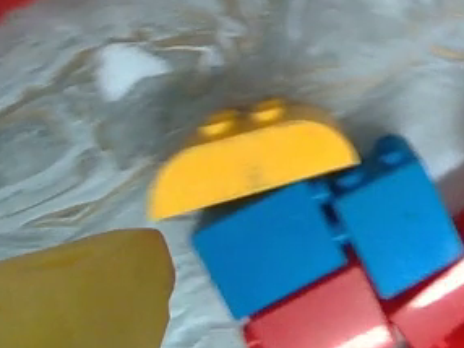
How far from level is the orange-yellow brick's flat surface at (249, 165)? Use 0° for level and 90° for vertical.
1°
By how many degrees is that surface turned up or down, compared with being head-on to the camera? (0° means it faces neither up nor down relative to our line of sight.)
down by 13°
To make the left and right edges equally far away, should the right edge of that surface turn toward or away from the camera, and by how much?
turn it away from the camera by 4°
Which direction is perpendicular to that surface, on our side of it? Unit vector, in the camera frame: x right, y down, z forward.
(-0.09, 0.24, -0.97)
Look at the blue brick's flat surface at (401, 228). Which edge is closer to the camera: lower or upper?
upper
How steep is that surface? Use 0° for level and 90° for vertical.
1°
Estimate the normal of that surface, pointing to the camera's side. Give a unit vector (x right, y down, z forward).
(-0.10, 0.25, -0.96)
